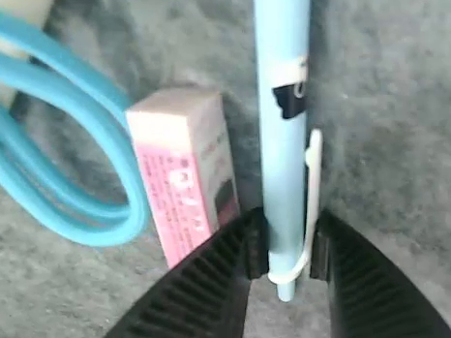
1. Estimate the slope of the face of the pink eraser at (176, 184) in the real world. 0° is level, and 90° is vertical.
3°
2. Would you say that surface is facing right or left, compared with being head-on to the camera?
Left
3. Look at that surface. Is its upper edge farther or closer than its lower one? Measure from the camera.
Closer
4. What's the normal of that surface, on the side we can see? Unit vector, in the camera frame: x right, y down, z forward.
[-0.33, 0.55, -0.77]
